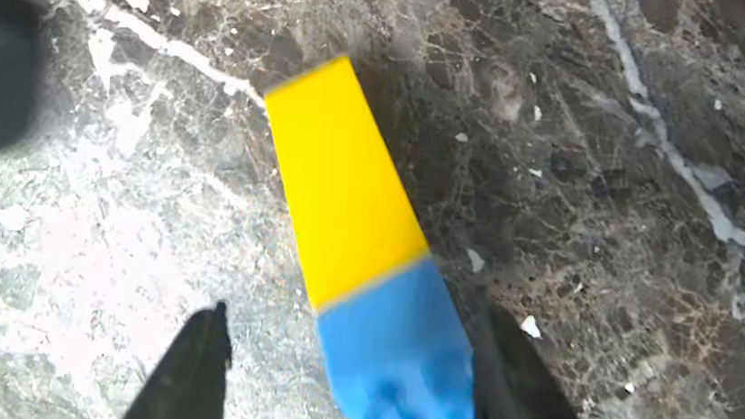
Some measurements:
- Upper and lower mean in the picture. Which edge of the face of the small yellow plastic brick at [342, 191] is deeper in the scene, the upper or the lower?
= the upper edge
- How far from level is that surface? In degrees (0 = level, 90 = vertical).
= 47°
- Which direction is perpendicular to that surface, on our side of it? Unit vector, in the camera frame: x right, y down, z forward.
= [-0.20, -0.55, -0.81]
